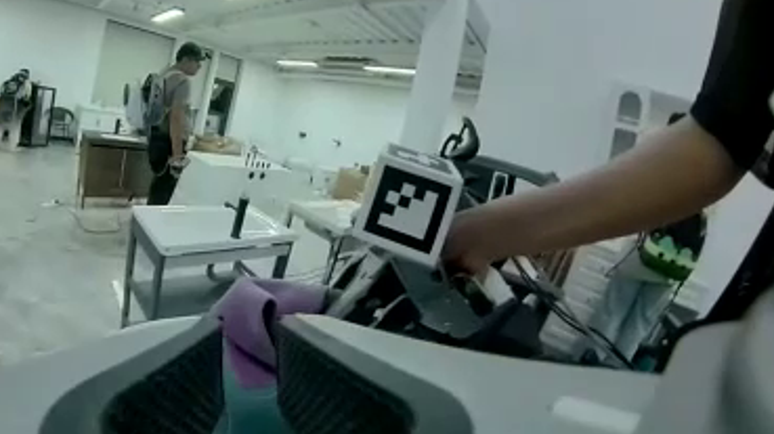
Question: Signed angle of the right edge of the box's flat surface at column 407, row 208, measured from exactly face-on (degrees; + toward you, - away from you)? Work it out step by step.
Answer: Normal (right, down, forward): [0.03, 0.04, -1.00]
Result: -6

